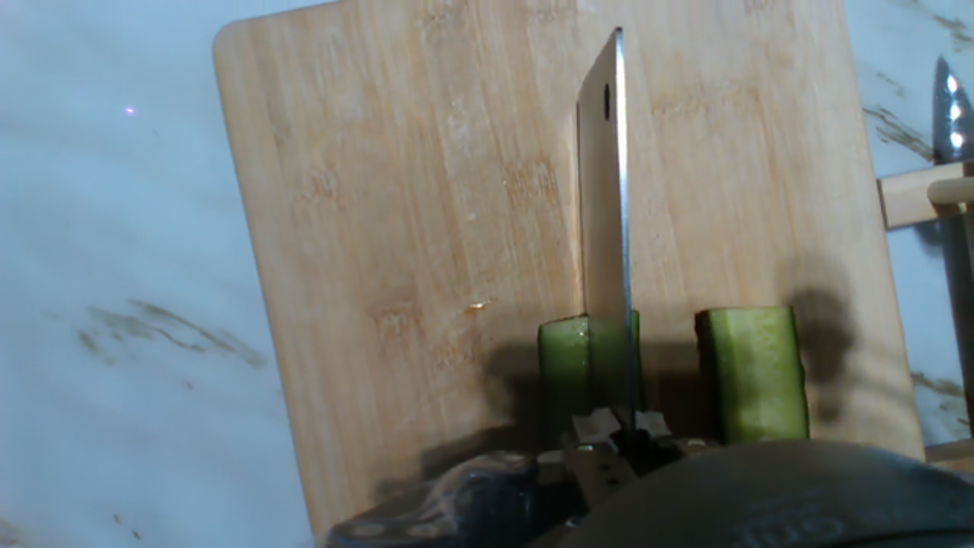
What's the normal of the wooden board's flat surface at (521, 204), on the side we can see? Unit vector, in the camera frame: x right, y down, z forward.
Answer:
[-0.01, 0.03, -1.00]
